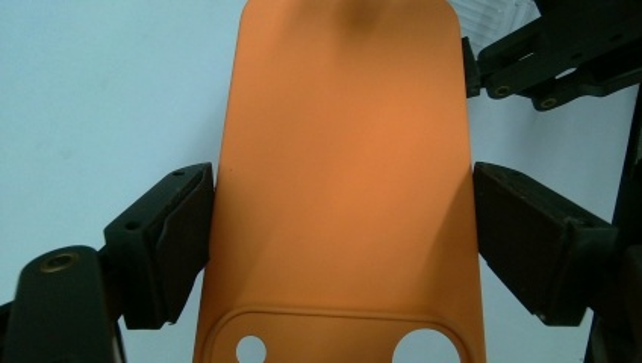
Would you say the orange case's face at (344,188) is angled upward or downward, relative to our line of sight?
upward
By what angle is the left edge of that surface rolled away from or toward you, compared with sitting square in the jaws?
0 deg
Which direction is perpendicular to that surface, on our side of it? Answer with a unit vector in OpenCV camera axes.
[-0.01, -0.26, -0.97]
